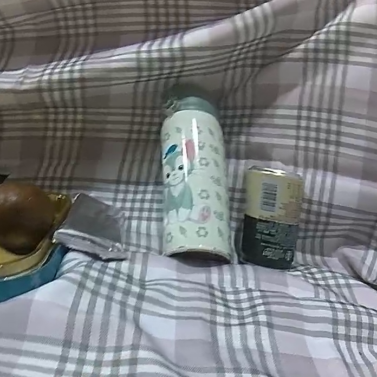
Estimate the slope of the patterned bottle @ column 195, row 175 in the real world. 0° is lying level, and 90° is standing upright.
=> 48°.
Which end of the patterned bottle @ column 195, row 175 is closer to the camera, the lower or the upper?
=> Lower.
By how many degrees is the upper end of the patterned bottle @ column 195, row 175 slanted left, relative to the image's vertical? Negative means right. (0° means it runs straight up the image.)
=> 1
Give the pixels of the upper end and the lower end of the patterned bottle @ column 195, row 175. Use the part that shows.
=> column 190, row 89 and column 194, row 261
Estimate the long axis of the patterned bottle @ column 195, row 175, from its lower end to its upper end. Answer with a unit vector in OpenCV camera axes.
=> x=0.02, y=-0.89, z=0.46
